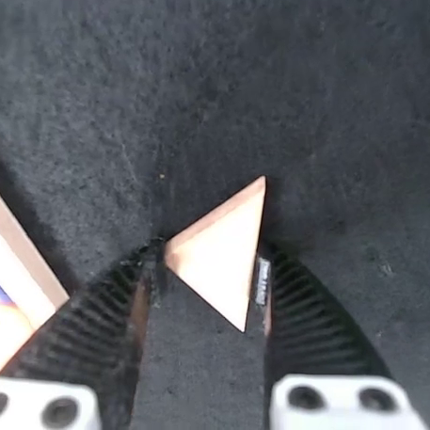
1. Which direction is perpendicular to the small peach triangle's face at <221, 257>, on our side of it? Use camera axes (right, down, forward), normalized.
[0.01, 0.56, -0.83]
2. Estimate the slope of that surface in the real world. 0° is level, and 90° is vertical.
2 deg
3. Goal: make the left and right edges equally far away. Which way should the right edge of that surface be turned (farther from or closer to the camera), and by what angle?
turn it closer to the camera by 2 deg
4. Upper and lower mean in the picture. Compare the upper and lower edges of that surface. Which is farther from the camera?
lower
